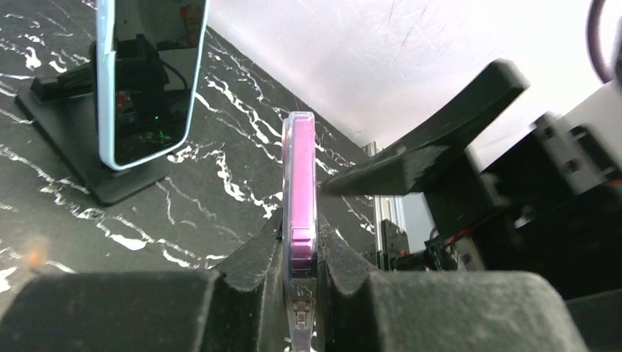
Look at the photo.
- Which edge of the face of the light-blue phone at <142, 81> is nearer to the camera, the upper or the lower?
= upper
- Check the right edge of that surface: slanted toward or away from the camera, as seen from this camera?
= away
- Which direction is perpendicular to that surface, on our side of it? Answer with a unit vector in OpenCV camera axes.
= [0.83, 0.51, -0.20]
